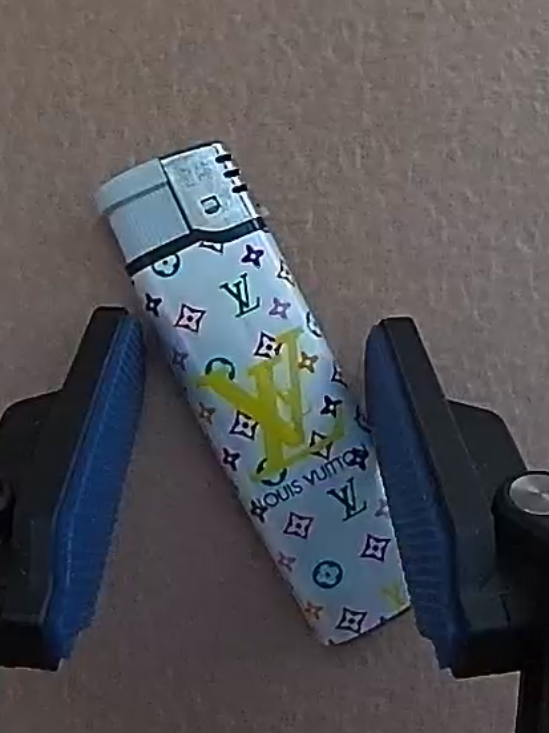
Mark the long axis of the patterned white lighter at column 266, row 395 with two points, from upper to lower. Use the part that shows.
column 159, row 155 and column 379, row 629
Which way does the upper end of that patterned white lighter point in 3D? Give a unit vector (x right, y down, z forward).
[-0.41, -0.91, -0.05]
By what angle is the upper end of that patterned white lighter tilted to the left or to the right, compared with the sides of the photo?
left by 25°
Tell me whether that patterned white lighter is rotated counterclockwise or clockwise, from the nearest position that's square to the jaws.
CCW
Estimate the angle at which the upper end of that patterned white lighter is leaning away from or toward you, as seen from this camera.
toward by 5°
